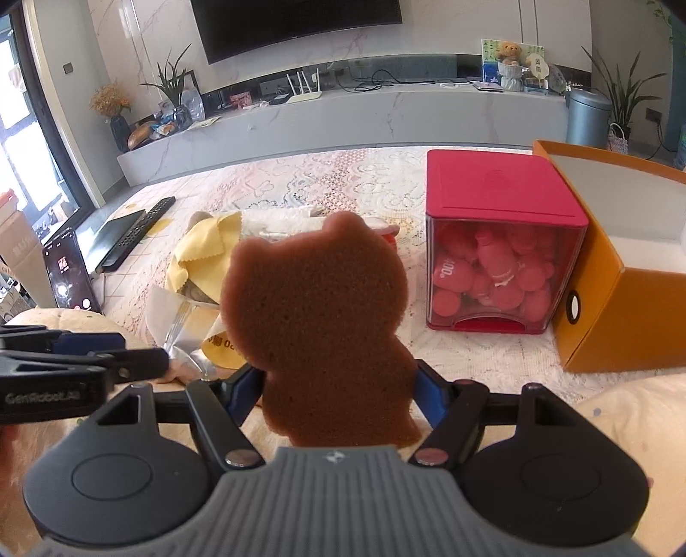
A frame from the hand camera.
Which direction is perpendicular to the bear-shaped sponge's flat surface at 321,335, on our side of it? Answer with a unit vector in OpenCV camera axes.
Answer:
[0.12, 0.19, -0.97]
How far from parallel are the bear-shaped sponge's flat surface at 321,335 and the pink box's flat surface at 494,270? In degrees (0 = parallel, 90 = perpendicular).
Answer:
34 degrees
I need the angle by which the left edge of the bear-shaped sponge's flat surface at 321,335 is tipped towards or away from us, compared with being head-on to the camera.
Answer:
Towards us by 3 degrees
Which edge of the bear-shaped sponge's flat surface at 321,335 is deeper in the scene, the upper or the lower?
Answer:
The lower edge
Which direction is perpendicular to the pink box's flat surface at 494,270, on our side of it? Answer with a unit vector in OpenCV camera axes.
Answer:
[-0.22, 0.61, -0.76]
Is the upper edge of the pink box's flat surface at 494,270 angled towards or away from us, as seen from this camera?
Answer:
Towards us
